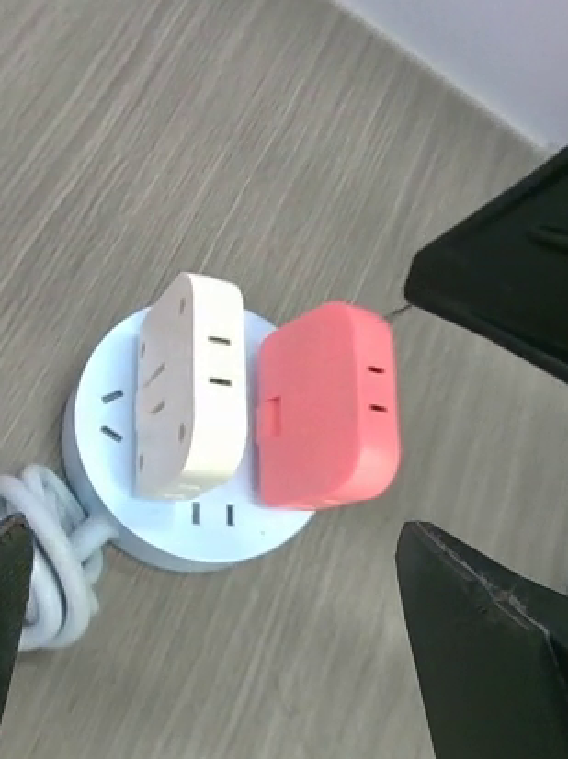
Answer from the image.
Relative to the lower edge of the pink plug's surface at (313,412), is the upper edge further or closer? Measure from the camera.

further

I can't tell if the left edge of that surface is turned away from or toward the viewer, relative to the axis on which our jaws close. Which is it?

away from the viewer

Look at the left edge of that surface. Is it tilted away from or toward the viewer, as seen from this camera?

away from the viewer

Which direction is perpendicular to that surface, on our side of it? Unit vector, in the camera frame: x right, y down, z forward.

(-0.78, -0.18, -0.60)

